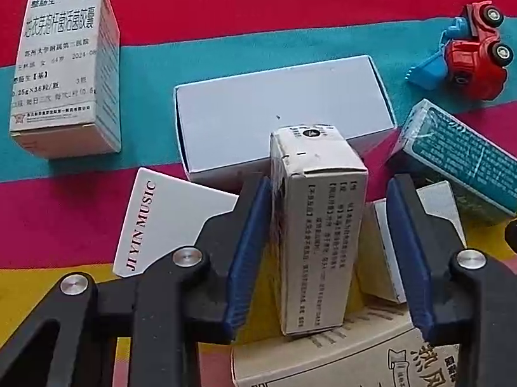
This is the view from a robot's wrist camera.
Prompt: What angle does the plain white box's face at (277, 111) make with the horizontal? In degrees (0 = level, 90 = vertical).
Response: 1 degree

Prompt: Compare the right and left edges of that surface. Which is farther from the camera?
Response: the right edge

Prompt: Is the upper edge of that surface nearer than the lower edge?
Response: nope

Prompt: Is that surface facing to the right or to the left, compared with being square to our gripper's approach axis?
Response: to the right

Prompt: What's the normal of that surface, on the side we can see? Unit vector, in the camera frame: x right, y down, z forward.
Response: [0.09, -0.19, -0.98]

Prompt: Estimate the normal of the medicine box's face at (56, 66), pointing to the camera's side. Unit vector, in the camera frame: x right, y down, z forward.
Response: [0.07, -0.16, -0.99]

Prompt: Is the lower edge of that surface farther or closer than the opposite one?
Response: closer

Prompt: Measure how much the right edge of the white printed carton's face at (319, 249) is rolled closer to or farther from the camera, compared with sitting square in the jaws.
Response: farther from the camera by 15 degrees

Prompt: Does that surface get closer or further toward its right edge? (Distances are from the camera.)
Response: further

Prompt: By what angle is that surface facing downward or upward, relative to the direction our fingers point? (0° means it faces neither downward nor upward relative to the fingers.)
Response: 0 degrees

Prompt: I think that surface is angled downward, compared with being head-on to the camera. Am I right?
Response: yep

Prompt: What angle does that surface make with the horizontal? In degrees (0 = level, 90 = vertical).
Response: 42 degrees

